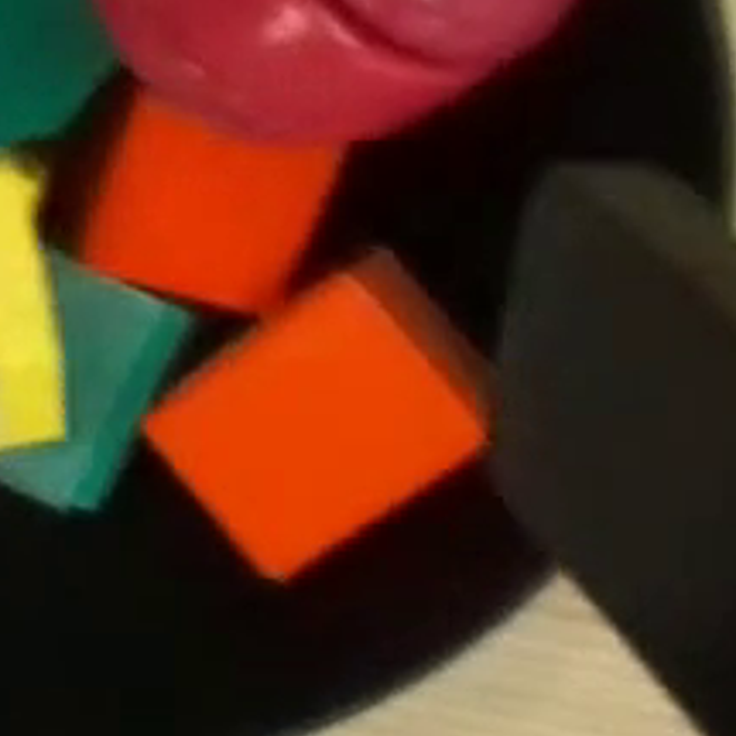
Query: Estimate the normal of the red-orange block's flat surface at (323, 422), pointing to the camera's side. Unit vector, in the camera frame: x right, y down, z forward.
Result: (-0.22, 0.35, -0.91)
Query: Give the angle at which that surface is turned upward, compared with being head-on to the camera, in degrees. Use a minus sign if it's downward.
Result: -22
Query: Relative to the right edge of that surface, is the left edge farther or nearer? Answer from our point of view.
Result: Farther.
